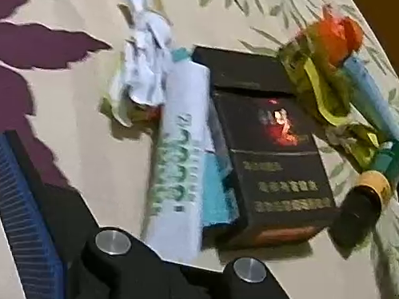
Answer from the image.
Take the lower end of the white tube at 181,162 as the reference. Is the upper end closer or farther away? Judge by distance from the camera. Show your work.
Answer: Ends: upper 186,60; lower 167,263
Axis, lower to upper (right, down, forward): (0.03, -0.91, 0.42)
Result: Farther away.
